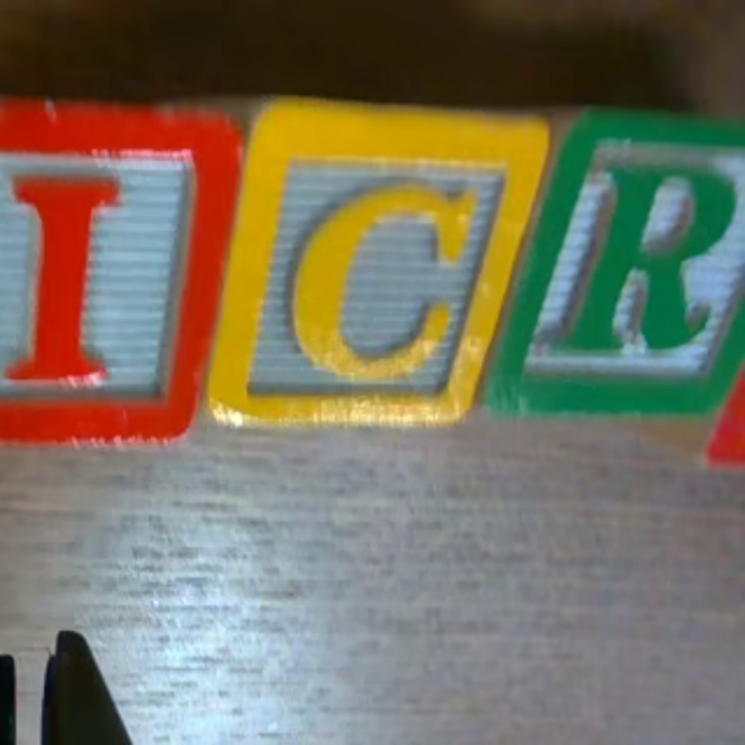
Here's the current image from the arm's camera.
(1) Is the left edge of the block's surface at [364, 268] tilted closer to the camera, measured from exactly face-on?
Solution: Yes
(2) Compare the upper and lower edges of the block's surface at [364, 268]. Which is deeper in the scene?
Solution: Lower
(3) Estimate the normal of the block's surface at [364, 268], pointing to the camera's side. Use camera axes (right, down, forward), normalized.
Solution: (0.52, 0.31, -0.79)
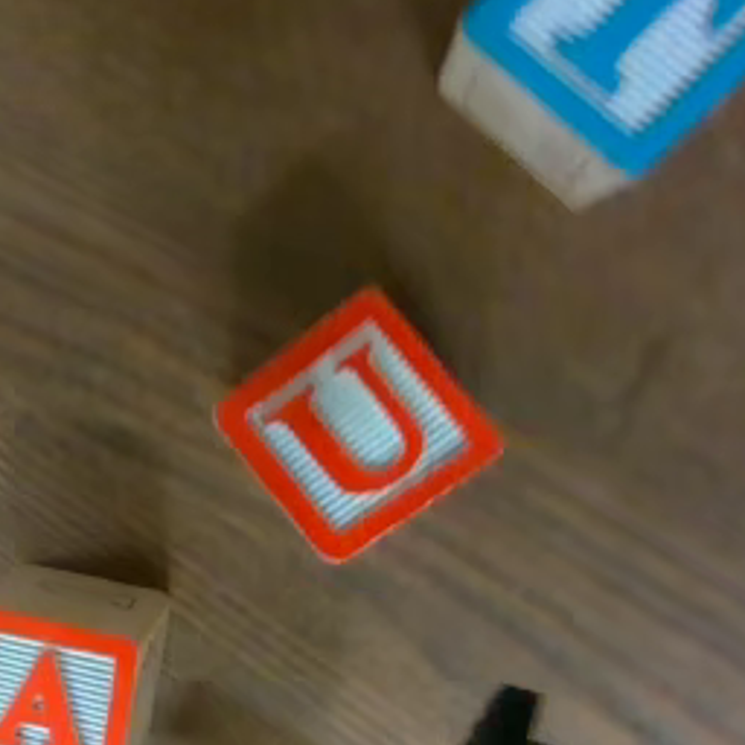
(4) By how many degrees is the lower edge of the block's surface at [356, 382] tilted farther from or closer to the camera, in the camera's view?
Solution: 1 deg farther
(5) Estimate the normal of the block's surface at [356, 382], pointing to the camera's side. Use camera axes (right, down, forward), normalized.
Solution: (0.01, 0.01, -1.00)
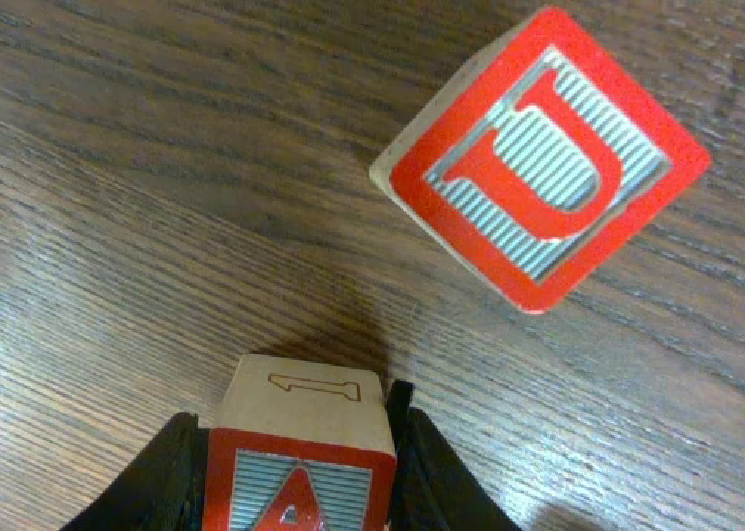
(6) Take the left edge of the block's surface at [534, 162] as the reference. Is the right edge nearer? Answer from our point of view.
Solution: No
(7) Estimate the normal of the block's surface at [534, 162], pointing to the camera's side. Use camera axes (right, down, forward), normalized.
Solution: (0.09, 0.22, -0.97)
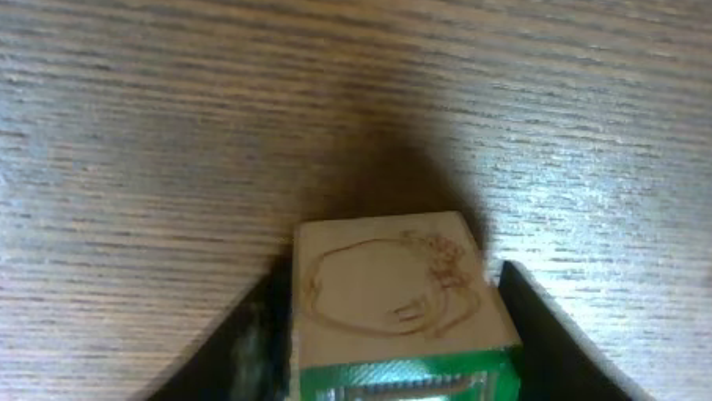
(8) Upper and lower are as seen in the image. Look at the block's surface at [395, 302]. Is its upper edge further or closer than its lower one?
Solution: Further
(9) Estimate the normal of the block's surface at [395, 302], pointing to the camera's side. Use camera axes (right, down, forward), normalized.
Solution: (-0.01, -0.72, -0.70)
